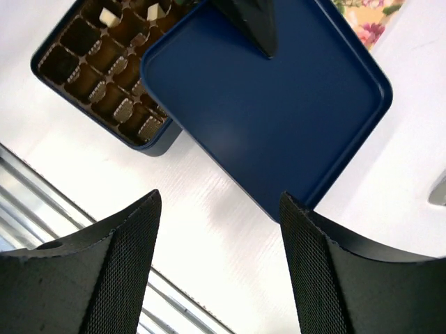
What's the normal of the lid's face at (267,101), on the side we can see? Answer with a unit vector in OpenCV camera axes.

[0.32, -0.03, -0.95]

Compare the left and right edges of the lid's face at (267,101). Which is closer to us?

Left

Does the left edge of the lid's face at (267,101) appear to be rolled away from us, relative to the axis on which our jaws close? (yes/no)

No

